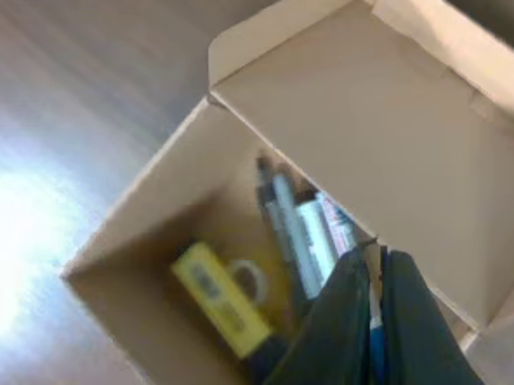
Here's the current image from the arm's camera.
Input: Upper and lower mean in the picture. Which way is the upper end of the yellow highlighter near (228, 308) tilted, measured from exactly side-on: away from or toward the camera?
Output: Away
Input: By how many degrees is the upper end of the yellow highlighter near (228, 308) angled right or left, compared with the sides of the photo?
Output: 37° left
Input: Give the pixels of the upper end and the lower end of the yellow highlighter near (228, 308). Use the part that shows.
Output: (185, 251) and (273, 368)
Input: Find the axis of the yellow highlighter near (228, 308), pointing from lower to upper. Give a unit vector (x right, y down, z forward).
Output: (-0.62, -0.74, 0.27)
